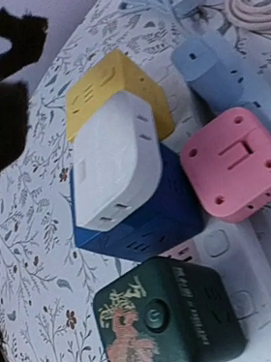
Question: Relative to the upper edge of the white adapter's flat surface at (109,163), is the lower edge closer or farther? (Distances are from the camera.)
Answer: closer

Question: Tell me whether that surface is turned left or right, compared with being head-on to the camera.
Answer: left

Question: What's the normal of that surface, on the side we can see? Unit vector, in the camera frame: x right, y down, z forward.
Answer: (-0.76, -0.28, -0.59)

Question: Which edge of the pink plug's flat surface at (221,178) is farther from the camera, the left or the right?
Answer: left

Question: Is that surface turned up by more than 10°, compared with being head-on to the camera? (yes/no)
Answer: yes

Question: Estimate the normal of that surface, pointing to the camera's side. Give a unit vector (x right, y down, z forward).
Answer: (-0.61, -0.36, -0.71)

